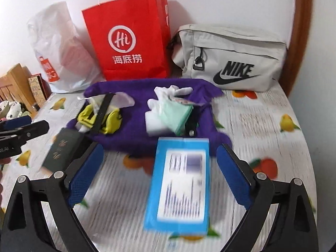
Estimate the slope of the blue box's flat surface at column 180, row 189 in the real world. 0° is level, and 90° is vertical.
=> 2 degrees.
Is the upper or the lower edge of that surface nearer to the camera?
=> Lower.
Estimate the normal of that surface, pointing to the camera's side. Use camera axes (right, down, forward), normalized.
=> [-0.07, -0.58, -0.81]
